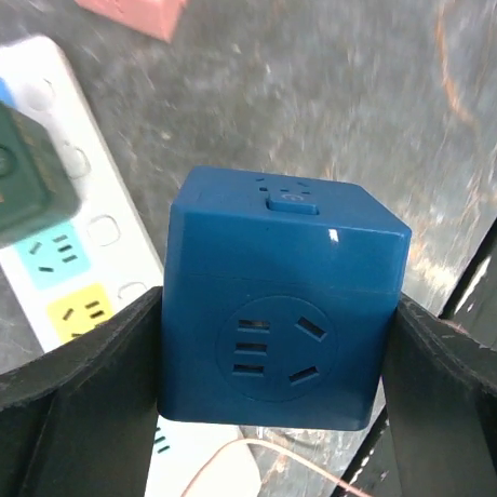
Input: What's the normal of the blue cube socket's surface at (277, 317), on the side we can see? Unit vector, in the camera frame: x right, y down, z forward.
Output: x=0.01, y=0.29, z=-0.96
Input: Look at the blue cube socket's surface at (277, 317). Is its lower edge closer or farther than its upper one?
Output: Farther.
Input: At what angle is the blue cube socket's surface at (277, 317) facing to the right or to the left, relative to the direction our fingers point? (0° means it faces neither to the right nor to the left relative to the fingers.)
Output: 5° to the right.
